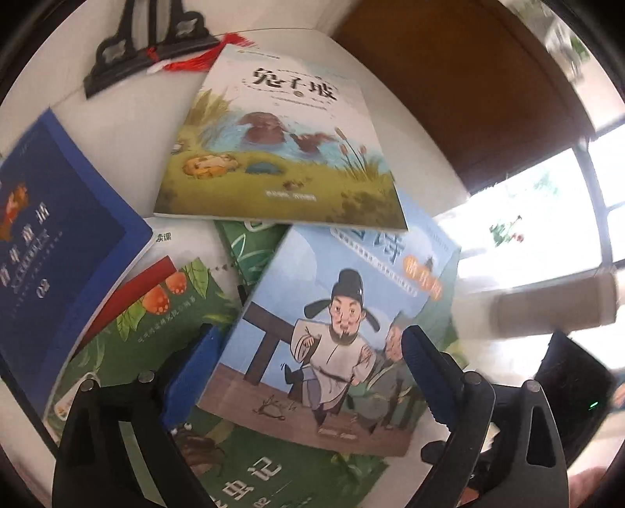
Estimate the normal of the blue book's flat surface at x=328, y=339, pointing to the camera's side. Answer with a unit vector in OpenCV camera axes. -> x=0.41, y=-0.24, z=-0.88
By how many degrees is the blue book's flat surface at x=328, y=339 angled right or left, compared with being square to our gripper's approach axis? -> 26 degrees right
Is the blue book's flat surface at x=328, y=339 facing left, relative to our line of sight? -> No
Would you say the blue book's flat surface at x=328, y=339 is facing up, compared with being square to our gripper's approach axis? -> Yes
